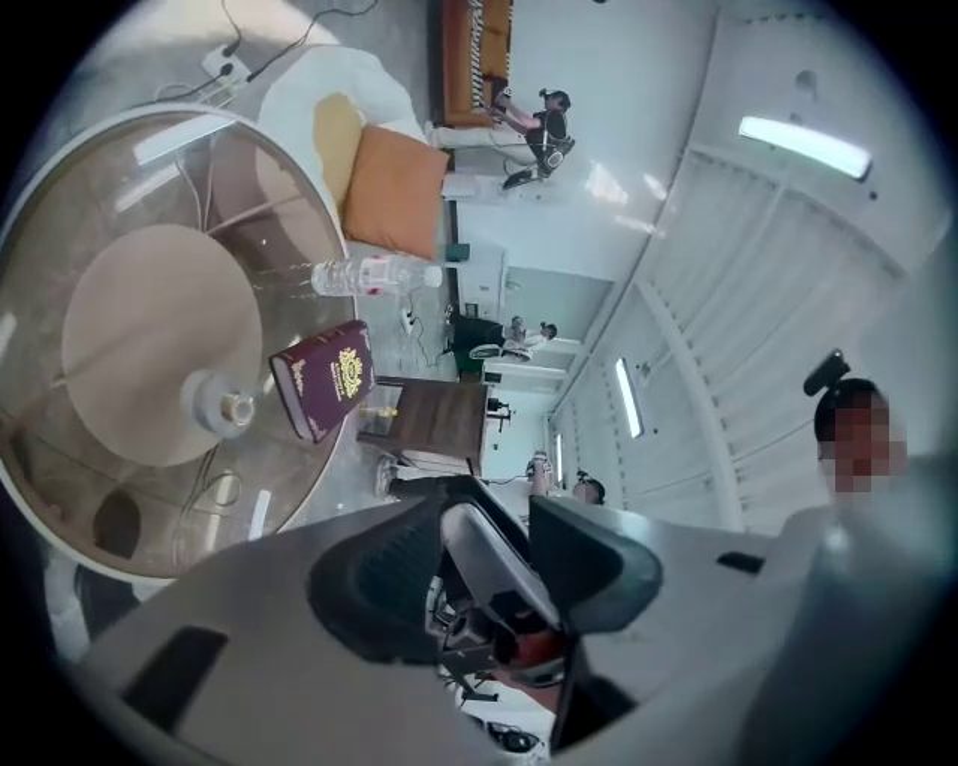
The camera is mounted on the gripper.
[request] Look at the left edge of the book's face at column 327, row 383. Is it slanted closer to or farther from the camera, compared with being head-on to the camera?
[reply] Closer.
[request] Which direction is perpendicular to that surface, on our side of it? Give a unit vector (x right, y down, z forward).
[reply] x=0.99, y=0.09, z=-0.07
